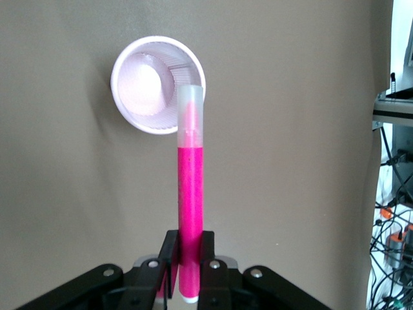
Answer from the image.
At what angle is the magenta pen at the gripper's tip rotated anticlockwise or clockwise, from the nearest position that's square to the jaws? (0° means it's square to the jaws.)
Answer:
clockwise by 1 degree
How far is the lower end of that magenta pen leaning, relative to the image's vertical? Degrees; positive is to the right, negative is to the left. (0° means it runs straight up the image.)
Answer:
0
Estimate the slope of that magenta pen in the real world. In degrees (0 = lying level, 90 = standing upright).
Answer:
12 degrees
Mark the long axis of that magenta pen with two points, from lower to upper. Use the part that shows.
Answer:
column 190, row 302 and column 191, row 85
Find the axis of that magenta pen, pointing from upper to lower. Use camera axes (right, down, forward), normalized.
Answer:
(-0.01, 1.00, 0.03)
